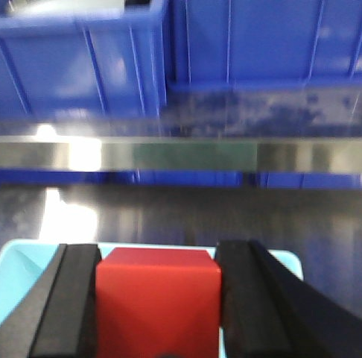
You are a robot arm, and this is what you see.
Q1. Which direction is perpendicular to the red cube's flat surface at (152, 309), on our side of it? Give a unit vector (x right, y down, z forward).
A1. x=0.10, y=0.16, z=-0.98

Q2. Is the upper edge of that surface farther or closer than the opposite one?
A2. Closer.

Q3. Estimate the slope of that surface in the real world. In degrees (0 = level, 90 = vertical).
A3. 59°.

